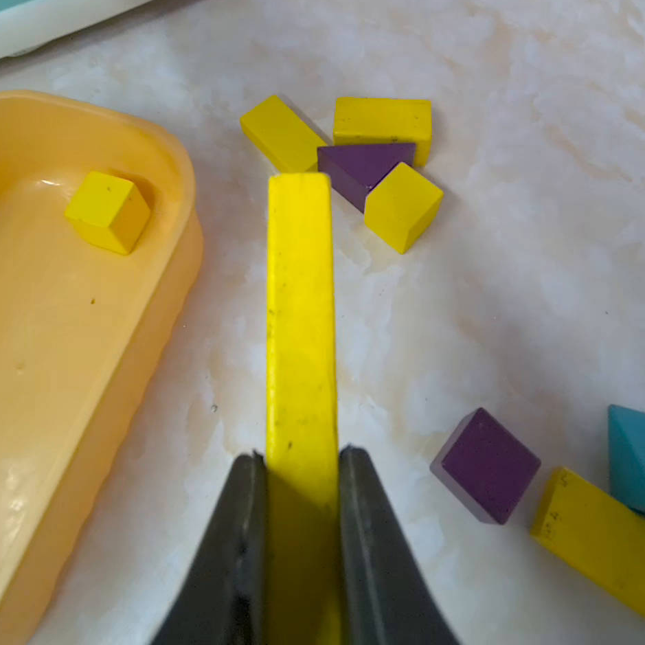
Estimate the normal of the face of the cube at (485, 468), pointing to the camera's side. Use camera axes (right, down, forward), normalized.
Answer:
[-0.08, -0.33, -0.94]
